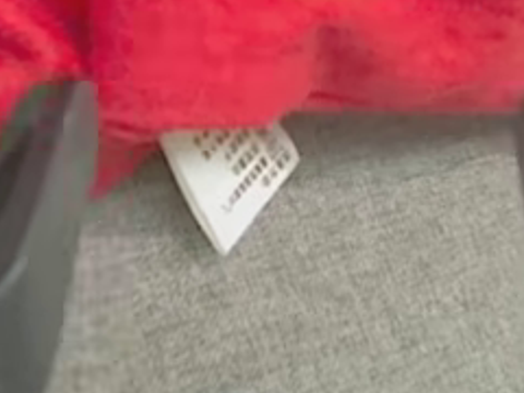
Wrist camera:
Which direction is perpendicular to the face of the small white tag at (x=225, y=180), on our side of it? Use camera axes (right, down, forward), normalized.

(0.74, -0.20, -0.64)

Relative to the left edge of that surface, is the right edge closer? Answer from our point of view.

No

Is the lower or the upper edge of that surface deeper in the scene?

The upper edge

